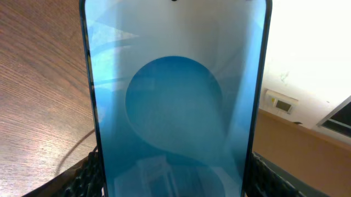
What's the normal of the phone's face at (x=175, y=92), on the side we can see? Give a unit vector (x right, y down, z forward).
(0.04, 0.25, -0.97)
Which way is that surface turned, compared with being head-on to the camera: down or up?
down
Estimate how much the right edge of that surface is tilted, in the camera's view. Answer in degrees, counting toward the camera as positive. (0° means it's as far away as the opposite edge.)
-3
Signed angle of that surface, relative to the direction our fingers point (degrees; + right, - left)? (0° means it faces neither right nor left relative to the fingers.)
3
